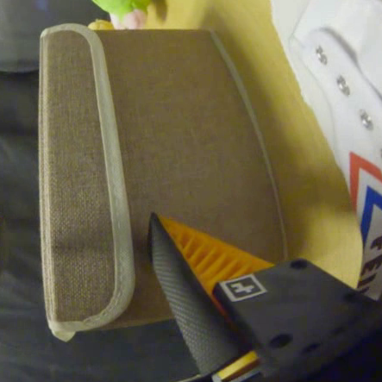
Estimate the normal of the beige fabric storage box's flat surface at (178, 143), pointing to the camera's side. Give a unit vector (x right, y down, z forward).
(0.48, -0.22, -0.85)
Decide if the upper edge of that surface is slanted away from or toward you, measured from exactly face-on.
Away from me.
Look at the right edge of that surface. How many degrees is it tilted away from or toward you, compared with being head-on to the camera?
Away from me by 28 degrees.
